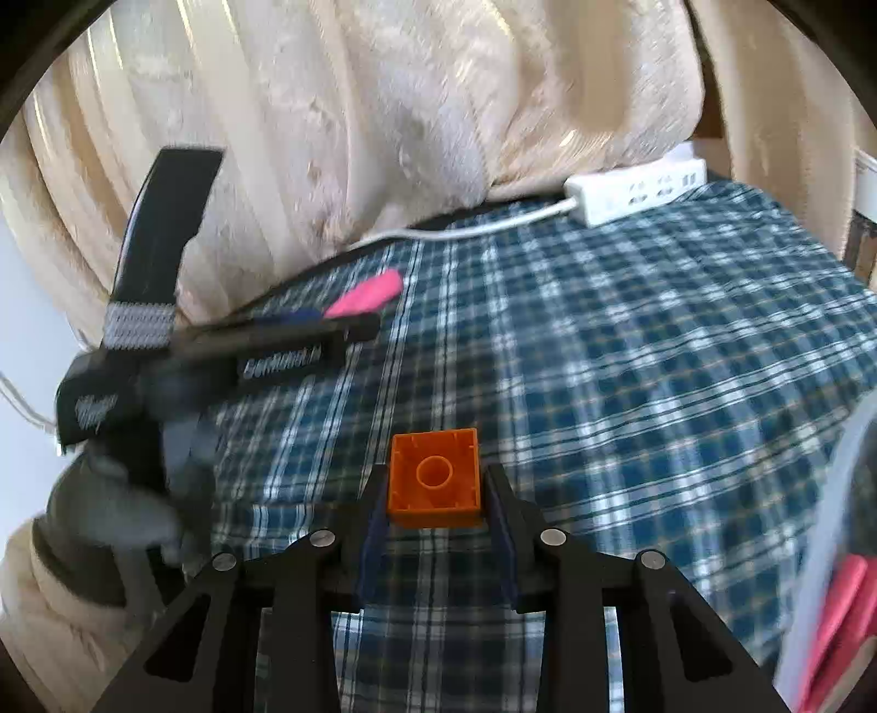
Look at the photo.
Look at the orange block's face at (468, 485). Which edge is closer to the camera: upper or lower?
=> Lower.
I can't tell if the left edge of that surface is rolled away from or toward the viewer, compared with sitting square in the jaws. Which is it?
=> Away.
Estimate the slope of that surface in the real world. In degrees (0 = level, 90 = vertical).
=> 11 degrees.
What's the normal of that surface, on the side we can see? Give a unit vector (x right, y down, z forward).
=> [-0.19, -0.65, -0.73]
